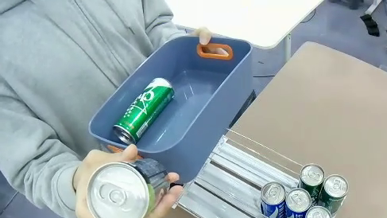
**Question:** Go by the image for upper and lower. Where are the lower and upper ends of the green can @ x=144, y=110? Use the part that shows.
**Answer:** x=120, y=139 and x=169, y=83

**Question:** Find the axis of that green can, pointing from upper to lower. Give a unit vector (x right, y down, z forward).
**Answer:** x=-0.56, y=0.67, z=-0.49

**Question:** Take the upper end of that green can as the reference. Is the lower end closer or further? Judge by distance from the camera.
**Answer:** Closer.

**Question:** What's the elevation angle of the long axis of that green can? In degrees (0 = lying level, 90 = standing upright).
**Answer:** 4°.

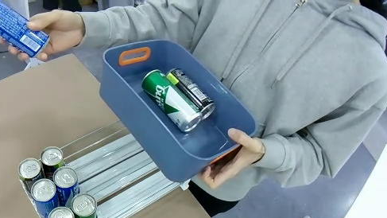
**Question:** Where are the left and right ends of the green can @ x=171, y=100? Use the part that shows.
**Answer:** x=145, y=76 and x=195, y=126

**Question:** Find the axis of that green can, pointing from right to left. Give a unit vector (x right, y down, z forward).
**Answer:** x=-0.67, y=-0.68, z=0.30

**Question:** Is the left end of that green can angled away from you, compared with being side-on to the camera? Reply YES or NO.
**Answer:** YES

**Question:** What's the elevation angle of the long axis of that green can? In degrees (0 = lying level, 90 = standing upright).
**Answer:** 3°.

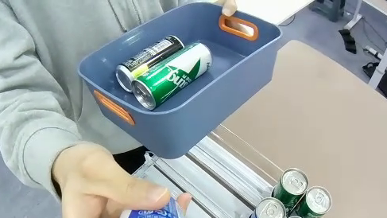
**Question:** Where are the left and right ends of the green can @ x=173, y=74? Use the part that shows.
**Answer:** x=137, y=99 and x=209, y=49

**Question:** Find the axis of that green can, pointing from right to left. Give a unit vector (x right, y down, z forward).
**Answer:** x=-0.67, y=0.55, z=-0.50

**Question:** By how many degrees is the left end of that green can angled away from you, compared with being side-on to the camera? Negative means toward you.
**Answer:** -32

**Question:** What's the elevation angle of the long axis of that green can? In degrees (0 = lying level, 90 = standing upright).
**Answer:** 3°.

